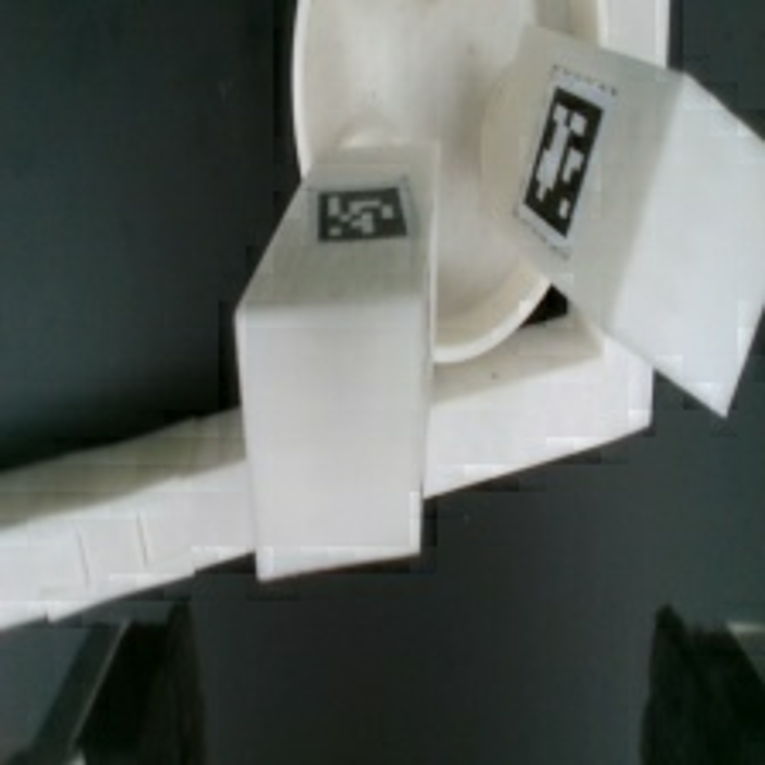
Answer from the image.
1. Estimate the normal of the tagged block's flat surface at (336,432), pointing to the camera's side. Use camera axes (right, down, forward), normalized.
x=0.10, y=0.47, z=-0.88
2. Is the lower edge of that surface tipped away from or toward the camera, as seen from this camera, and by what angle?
away from the camera by 31°
